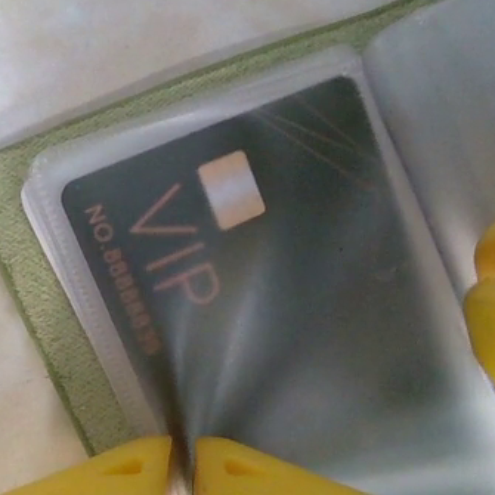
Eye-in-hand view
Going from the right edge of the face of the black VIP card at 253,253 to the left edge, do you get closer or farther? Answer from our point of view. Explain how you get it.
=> Normal (right, down, forward): [0.37, -0.04, -0.93]
Result: Closer
